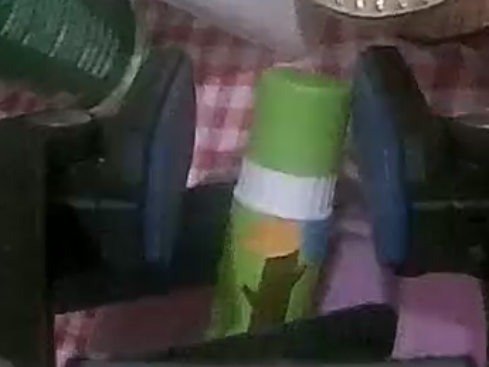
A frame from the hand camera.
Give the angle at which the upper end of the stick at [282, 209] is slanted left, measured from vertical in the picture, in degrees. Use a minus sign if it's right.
-13

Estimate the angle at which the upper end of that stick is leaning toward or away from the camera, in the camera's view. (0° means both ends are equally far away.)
3° toward

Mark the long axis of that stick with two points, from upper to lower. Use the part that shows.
[315, 68] and [248, 348]

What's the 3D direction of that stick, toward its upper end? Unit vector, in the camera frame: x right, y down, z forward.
[0.23, -0.97, -0.03]

